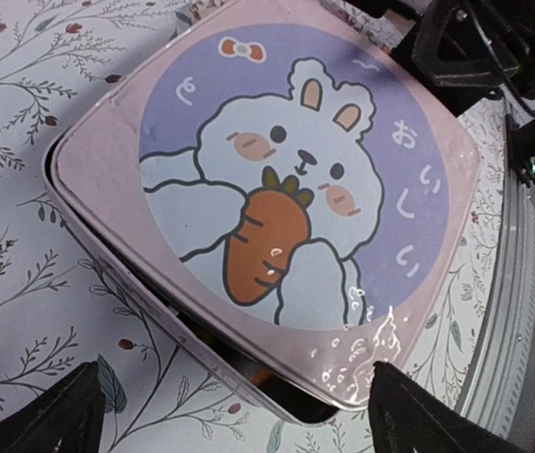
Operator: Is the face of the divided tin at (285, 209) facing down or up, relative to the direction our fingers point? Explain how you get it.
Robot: Normal (right, down, forward): x=0.30, y=-0.25, z=-0.92
Fingers: x=-0.09, y=-0.44, z=0.89
Result: Up.
